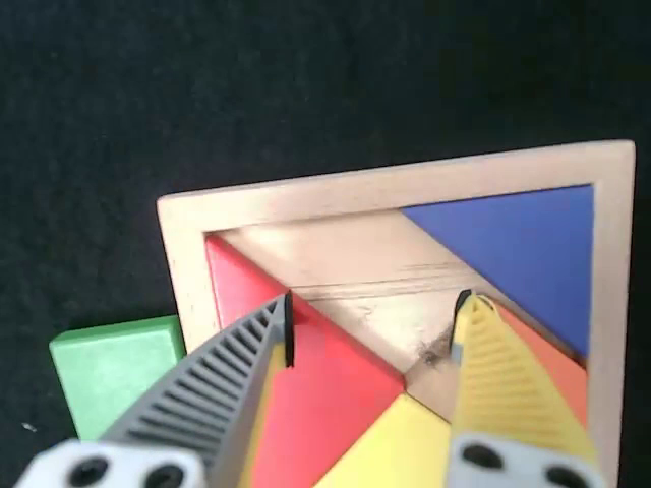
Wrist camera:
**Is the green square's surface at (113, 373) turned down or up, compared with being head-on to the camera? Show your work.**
Normal (right, down, forward): [0.03, 0.24, -0.97]
Result: down

